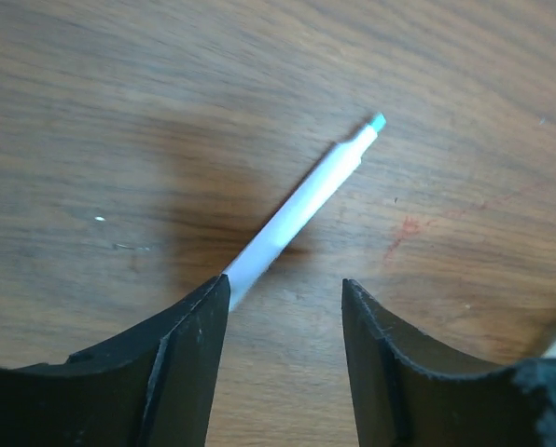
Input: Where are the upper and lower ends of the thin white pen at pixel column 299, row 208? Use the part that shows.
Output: column 381, row 114 and column 219, row 301
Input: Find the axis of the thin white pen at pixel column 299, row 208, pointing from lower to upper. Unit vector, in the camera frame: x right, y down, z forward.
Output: (0.65, -0.75, -0.11)
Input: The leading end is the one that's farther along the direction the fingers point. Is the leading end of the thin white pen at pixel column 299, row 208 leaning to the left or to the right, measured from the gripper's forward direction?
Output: To the right.
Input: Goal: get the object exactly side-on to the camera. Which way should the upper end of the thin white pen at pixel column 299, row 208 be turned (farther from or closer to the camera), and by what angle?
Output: Turn it 2 degrees farther from the camera.
